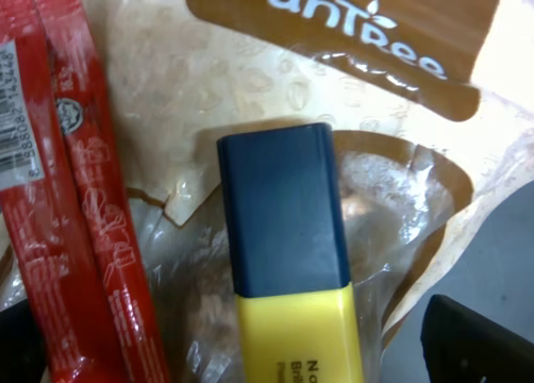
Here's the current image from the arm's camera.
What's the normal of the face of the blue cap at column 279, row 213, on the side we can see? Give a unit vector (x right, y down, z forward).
[0.04, 0.03, -1.00]
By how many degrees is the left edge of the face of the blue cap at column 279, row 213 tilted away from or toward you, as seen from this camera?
toward by 4°
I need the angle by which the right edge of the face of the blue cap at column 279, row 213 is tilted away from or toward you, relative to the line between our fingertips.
toward by 3°
